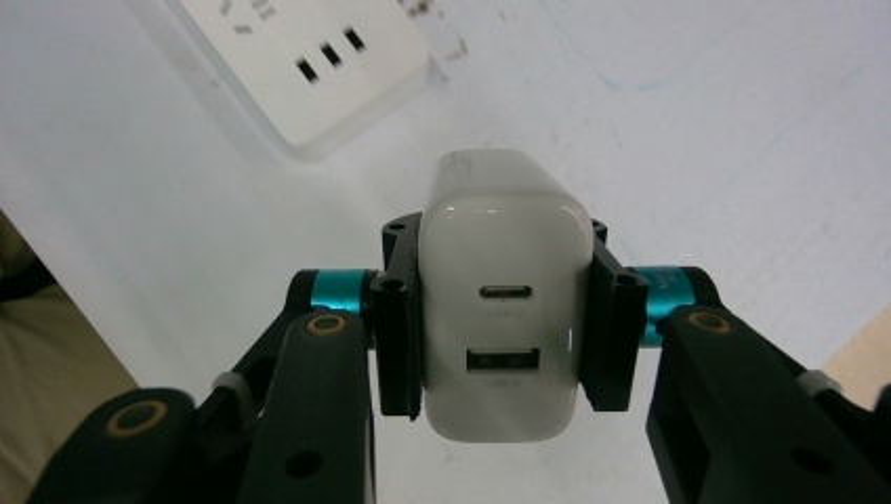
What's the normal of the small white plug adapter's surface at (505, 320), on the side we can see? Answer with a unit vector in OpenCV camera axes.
x=0.00, y=0.29, z=-0.96
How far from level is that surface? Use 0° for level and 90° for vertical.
22 degrees
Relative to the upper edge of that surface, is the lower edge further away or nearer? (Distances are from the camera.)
further away
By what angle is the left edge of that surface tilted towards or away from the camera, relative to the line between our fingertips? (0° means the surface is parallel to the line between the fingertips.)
0 degrees
